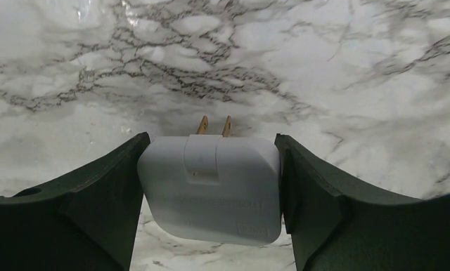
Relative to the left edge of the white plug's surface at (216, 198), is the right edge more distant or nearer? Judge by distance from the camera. Nearer.
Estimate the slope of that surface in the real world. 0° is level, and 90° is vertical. 19°.
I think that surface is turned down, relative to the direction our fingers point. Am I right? No.
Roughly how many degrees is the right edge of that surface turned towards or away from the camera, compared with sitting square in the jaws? 12° towards the camera.
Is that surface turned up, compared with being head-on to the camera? No.
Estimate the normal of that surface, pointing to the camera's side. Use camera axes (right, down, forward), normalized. x=-0.21, y=0.45, z=-0.87
